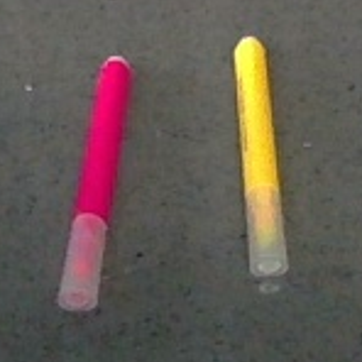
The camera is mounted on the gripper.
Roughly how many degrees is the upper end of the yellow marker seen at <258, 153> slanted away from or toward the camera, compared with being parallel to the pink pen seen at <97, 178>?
1° away from the camera.
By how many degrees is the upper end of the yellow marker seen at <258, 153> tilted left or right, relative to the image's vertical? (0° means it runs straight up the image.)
5° left.
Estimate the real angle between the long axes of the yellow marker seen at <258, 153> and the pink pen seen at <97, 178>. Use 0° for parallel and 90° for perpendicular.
5°.
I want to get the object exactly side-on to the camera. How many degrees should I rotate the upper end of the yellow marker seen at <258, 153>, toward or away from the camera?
Turn it 42° toward the camera.
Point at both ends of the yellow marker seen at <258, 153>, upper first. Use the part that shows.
<249, 37> and <269, 277>
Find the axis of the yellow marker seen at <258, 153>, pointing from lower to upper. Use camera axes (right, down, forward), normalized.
x=-0.01, y=-0.77, z=0.64
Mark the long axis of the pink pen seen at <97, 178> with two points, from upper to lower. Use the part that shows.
<119, 57> and <73, 310>
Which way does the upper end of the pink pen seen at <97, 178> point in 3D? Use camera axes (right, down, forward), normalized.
x=0.07, y=-0.79, z=0.61
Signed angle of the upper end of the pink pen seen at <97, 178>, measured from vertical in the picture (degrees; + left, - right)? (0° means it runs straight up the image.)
-10
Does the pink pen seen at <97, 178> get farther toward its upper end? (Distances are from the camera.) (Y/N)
Y
